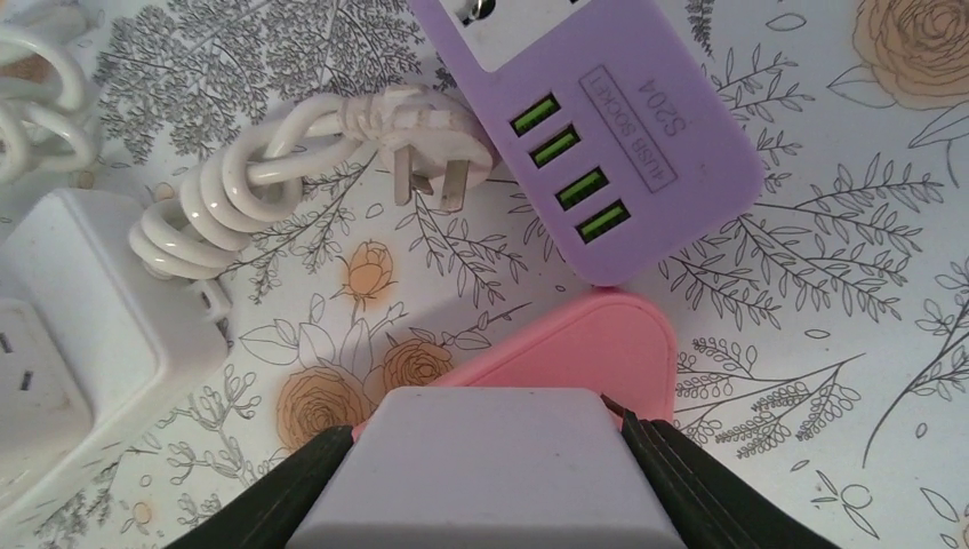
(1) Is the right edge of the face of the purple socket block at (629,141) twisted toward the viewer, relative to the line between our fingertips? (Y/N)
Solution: Y
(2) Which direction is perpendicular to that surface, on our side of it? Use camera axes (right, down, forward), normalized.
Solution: x=-0.27, y=0.03, z=-0.96
